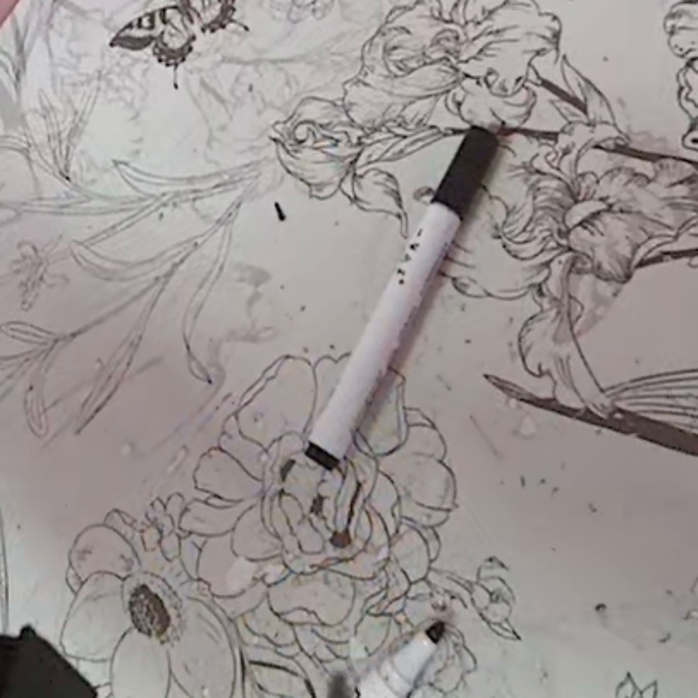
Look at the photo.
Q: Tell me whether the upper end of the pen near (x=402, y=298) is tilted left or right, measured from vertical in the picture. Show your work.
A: Ends: upper (x=489, y=130); lower (x=314, y=467)
Result: right
